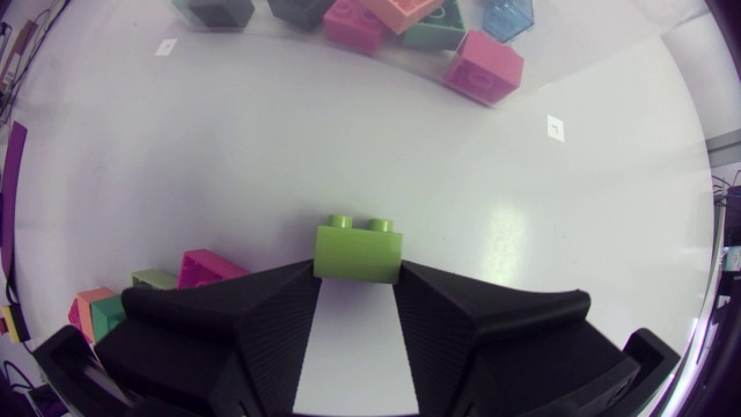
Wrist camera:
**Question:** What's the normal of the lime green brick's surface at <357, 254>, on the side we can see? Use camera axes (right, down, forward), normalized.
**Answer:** (0.04, -0.03, -1.00)

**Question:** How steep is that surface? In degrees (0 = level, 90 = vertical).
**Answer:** 1 degree

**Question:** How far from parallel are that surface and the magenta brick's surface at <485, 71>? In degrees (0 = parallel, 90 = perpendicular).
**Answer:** 88 degrees

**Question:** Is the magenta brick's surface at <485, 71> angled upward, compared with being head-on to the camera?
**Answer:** no

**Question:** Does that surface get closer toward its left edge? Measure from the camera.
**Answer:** no

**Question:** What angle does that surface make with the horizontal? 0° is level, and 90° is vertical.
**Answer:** 87 degrees

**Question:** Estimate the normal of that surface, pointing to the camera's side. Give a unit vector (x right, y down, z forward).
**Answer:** (-0.33, 0.94, -0.01)

